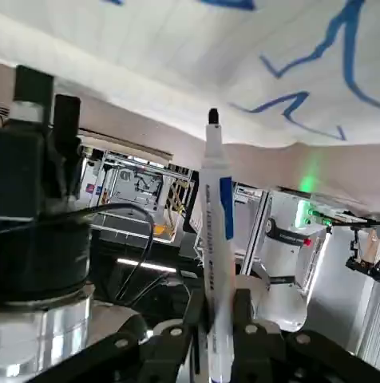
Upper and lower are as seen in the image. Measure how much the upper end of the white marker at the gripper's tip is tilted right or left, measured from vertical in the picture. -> left by 2 degrees
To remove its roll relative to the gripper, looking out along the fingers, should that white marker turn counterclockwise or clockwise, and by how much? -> turn it clockwise by 1 degree
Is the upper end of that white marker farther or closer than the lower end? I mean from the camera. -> closer
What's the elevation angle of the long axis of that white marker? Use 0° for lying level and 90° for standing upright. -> 73 degrees
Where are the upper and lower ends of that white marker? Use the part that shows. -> (213, 108) and (222, 382)
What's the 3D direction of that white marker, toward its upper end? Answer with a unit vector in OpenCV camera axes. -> x=-0.04, y=-0.99, z=-0.12
